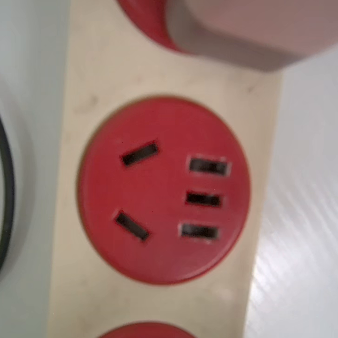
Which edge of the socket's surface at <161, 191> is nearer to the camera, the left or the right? Left.
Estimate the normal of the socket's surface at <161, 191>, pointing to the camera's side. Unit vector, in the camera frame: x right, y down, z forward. (0.18, -0.05, -0.98)
